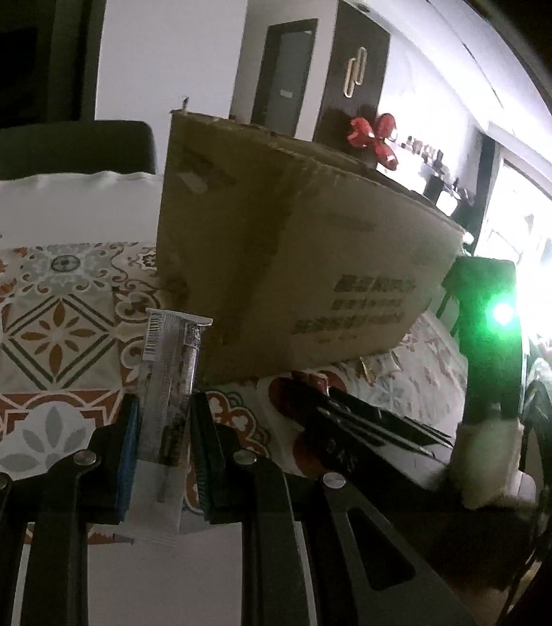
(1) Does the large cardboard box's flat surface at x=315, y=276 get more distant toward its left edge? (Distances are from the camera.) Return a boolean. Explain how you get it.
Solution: Normal (right, down, forward): [0.44, 0.68, -0.58]
Result: false
